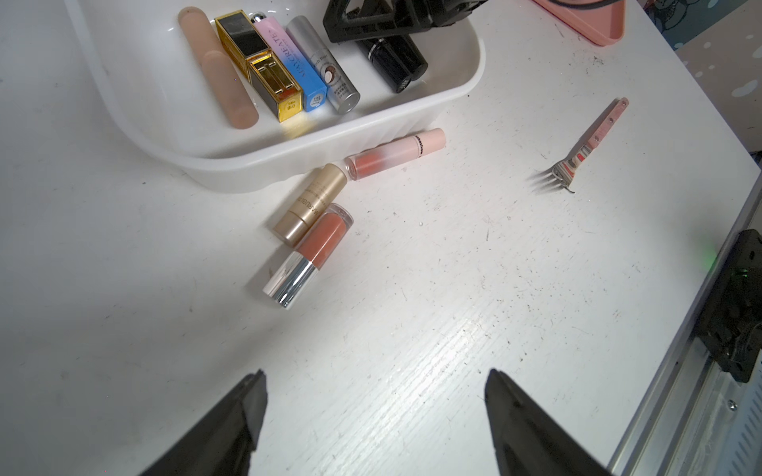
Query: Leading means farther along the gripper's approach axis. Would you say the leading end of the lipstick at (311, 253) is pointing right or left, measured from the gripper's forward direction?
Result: Right
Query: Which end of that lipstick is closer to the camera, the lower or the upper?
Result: The lower end
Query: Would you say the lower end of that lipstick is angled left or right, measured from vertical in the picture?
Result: Left
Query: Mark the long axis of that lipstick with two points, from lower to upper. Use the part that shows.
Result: (275, 301) and (344, 208)
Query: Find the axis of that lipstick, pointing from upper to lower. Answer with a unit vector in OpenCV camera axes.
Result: x=-0.52, y=0.77, z=-0.37
